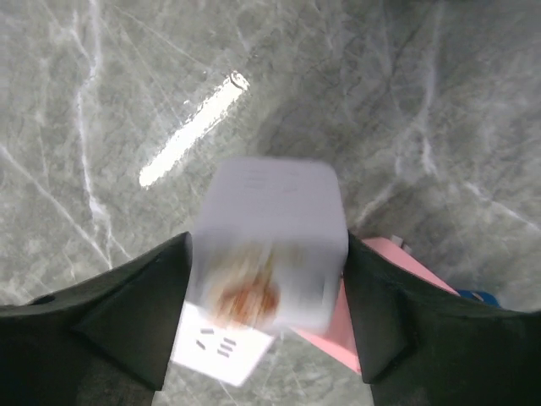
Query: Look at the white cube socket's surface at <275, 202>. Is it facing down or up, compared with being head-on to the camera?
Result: up
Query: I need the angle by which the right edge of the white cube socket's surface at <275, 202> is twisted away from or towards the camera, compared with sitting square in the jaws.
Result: away from the camera by 4 degrees
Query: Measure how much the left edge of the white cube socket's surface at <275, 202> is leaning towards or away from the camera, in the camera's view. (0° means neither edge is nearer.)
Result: towards the camera by 5 degrees
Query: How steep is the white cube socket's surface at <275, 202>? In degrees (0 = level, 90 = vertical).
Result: 82 degrees
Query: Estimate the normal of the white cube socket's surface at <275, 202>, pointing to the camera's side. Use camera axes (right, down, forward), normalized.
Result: (0.05, -0.79, -0.61)
